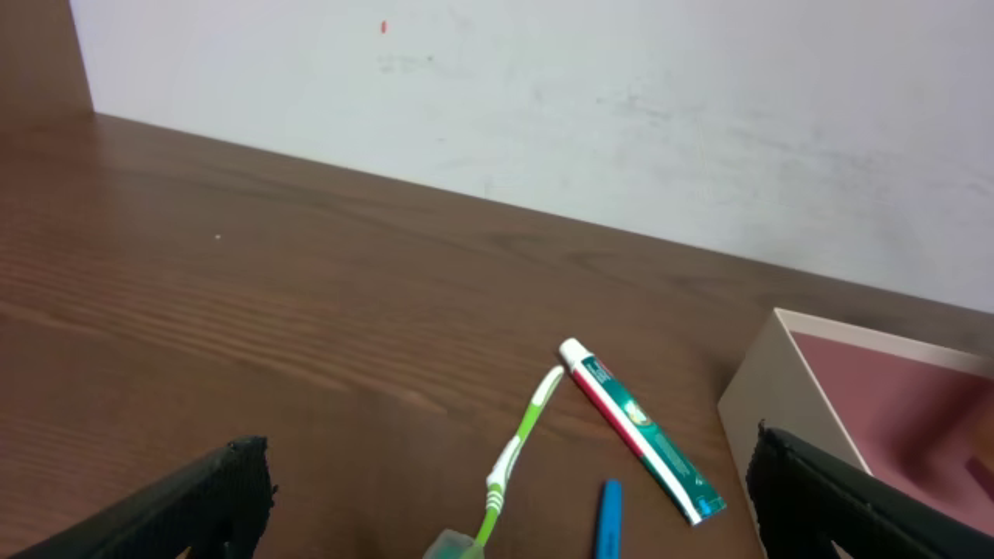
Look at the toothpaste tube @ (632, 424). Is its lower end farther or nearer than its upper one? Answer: Nearer
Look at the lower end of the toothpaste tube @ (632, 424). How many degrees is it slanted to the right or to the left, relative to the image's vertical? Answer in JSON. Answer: {"direction": "right", "degrees": 40}
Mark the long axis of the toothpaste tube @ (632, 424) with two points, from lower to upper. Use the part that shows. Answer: (711, 518) and (564, 342)
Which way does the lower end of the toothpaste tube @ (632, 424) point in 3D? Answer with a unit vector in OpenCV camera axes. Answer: x=0.48, y=0.60, z=-0.64
